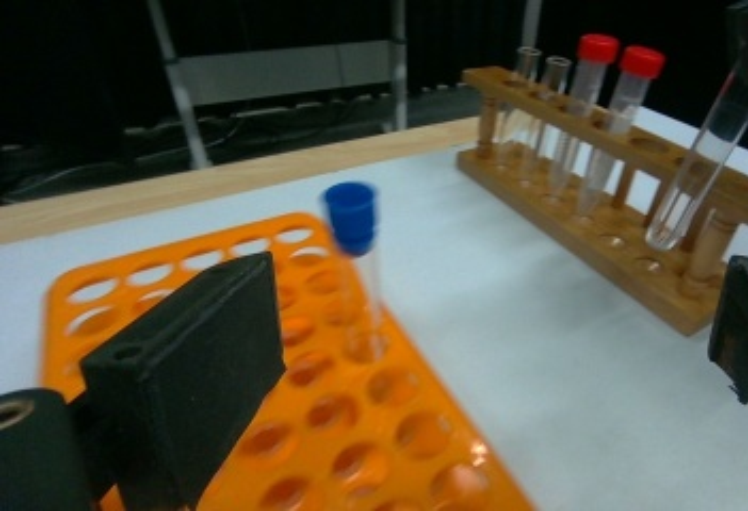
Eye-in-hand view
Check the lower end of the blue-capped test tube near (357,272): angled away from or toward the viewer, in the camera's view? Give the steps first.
Ends: lower (365,363); upper (350,182)
Axis, upper to lower (right, down, forward): (0.04, 0.76, 0.65)
Result: away
